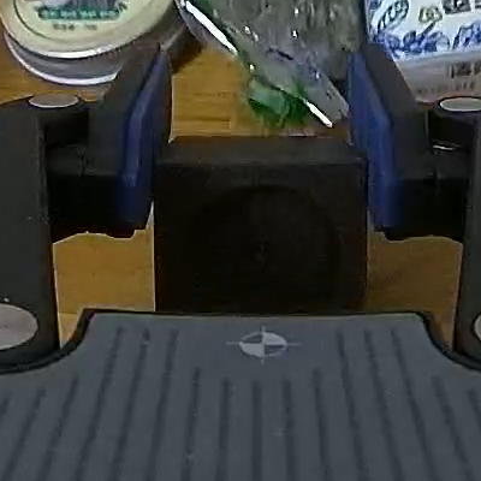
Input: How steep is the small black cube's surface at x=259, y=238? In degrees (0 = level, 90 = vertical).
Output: 53°
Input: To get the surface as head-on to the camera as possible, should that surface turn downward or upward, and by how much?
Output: turn it 24° up
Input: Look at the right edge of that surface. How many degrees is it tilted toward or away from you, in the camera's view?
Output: 4° away
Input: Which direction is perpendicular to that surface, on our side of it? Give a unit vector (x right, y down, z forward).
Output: x=0.04, y=0.41, z=-0.91
